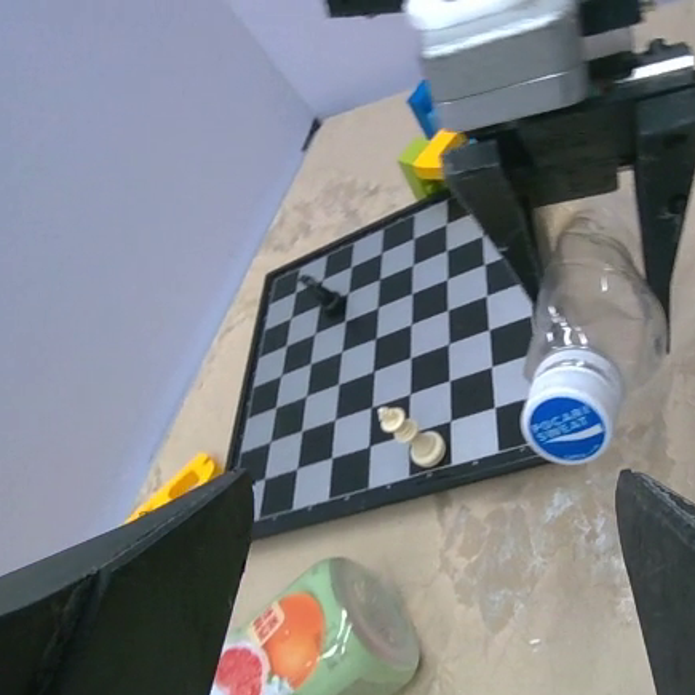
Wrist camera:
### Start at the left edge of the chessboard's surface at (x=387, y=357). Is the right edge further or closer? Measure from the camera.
Closer.

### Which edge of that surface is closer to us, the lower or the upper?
Lower.

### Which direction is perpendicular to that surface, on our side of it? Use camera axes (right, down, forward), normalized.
x=-0.60, y=-0.53, z=-0.60

